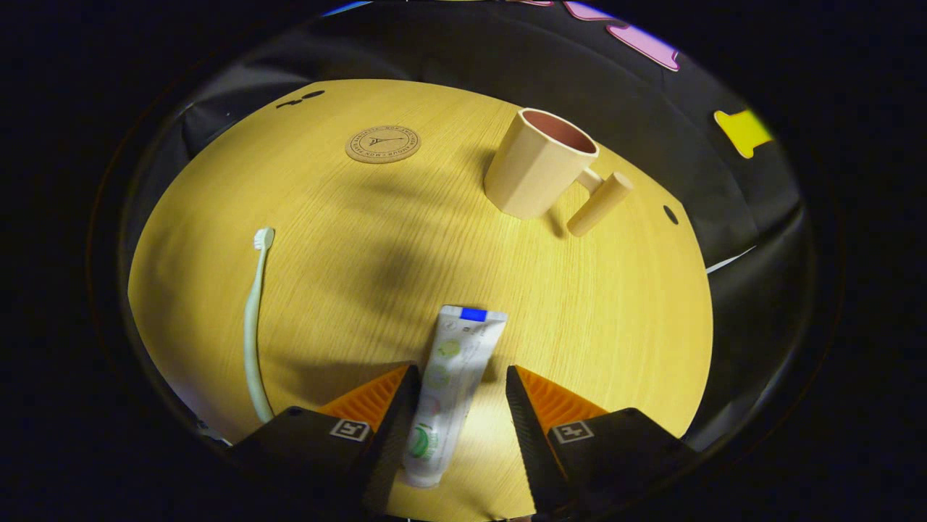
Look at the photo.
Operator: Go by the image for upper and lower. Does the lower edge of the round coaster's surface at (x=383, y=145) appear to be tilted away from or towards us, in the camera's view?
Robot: towards
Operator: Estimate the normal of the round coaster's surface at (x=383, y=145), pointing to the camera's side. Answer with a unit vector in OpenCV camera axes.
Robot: [0.20, -0.40, -0.89]
